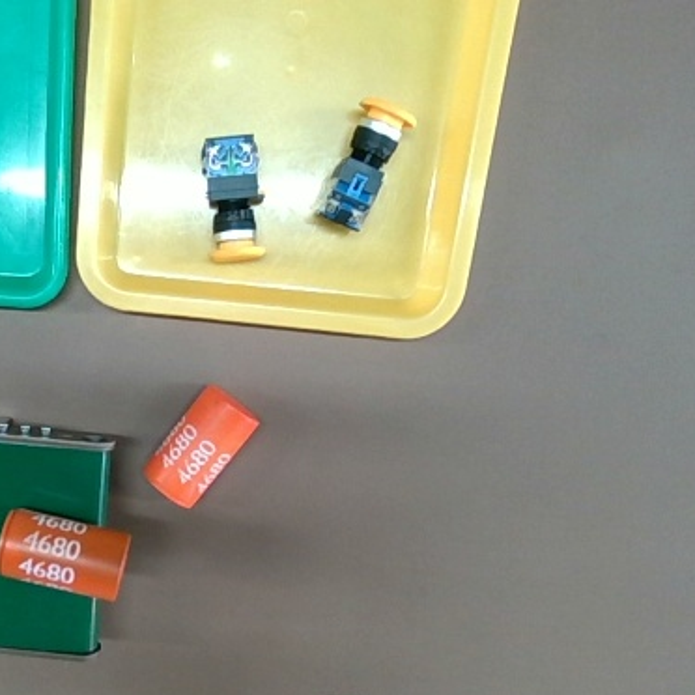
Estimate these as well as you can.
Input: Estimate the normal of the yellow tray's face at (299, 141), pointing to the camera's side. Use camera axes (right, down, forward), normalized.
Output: x=0.19, y=0.10, z=-0.98
